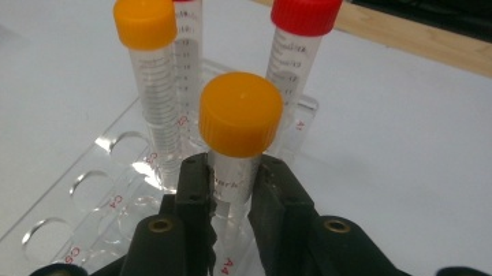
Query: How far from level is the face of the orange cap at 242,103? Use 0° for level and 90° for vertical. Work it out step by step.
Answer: Normal (right, down, forward): x=0.13, y=-0.60, z=-0.79
Up: x=0.12, y=-0.63, z=-0.77
Result: 2 degrees
